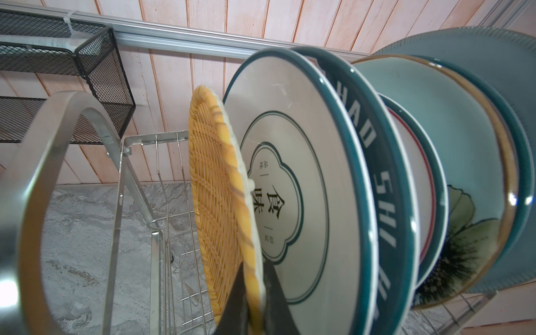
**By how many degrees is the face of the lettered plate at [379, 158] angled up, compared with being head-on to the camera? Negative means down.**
-2

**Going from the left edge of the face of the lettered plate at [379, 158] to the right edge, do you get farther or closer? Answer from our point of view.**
closer

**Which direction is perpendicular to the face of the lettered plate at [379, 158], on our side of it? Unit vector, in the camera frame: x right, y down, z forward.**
[-0.86, 0.05, -0.51]

